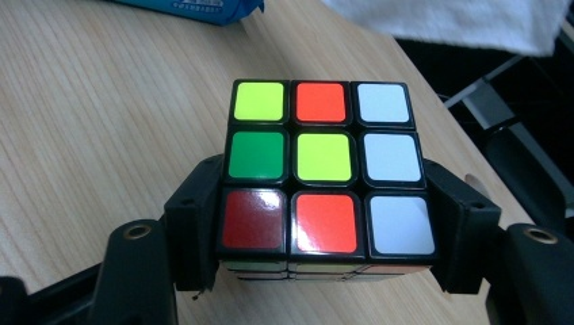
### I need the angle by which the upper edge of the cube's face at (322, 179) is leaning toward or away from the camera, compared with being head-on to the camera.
Away by 23°

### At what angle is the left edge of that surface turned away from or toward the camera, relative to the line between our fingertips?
Away by 1°

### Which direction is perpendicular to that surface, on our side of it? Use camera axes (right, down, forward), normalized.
[0.00, -0.44, -0.90]

